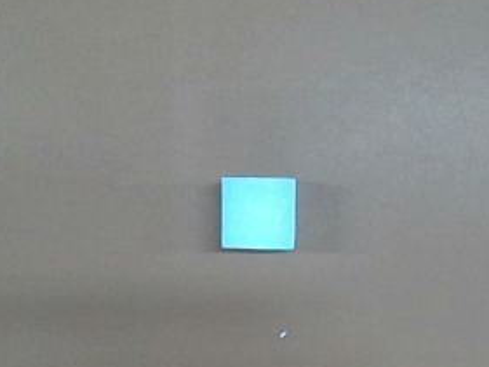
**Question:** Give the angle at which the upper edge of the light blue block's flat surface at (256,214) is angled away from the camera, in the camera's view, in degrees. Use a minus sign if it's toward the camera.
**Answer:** 0

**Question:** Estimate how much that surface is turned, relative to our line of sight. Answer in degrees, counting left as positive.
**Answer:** 4

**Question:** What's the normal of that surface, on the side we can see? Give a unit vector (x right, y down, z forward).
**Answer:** [-0.09, -0.04, -1.00]

